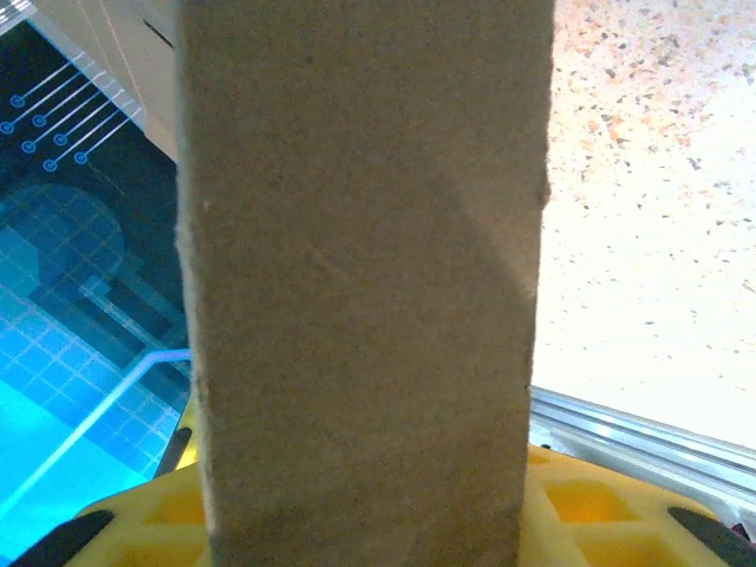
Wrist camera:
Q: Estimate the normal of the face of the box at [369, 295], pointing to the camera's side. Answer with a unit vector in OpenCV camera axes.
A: [0.22, 0.12, -0.97]
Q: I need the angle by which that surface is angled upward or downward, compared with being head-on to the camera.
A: Down by 8 degrees
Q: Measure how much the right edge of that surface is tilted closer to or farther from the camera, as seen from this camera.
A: Farther by 12 degrees
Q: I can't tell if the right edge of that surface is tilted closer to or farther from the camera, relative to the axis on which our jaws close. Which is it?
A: Farther
